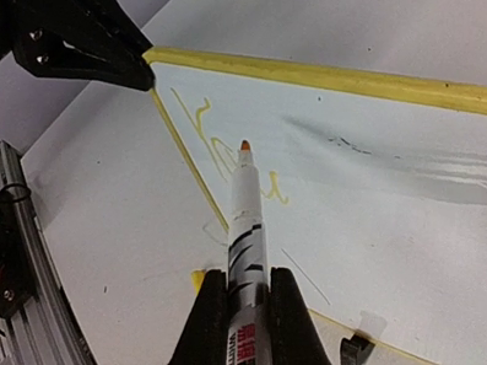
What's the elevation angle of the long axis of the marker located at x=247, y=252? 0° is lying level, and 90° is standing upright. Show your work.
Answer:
Ends: upper x=245, y=140; lower x=250, y=364
Axis, lower to upper (right, down, forward): (-0.01, -0.68, 0.73)
Up: (-0.47, -0.41, -0.78)
Result: 17 deg
